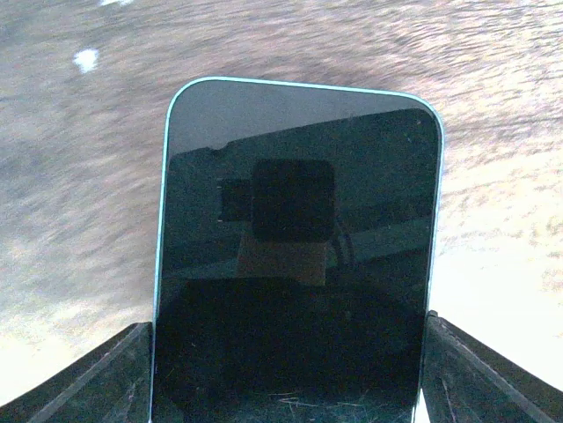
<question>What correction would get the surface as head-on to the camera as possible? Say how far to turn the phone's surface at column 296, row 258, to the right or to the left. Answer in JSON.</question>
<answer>{"turn": "left", "degrees": 4}</answer>
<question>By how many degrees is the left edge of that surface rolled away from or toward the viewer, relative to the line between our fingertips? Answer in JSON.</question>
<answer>{"direction": "toward", "degrees": 3}</answer>
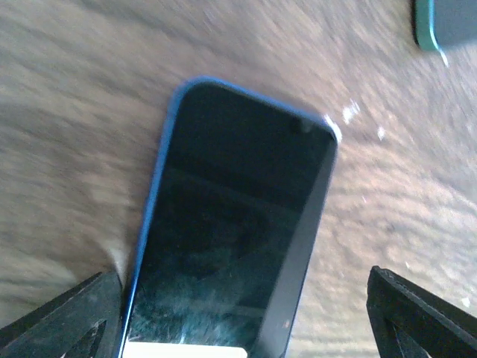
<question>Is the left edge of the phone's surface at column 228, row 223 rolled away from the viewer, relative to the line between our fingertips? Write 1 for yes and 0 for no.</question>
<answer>0</answer>
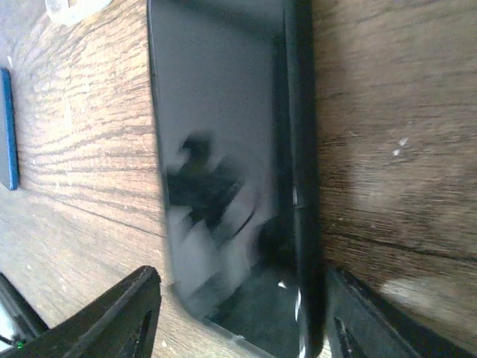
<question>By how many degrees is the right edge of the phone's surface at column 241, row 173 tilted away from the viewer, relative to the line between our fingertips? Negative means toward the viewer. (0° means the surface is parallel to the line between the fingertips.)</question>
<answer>-40</answer>
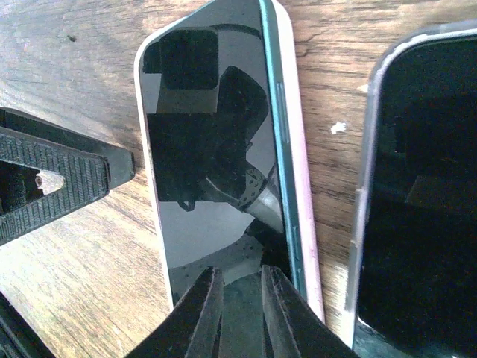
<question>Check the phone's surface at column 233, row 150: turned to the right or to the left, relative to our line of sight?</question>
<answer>left</answer>
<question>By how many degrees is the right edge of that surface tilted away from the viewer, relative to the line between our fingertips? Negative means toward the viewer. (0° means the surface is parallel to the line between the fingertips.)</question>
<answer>-33</answer>
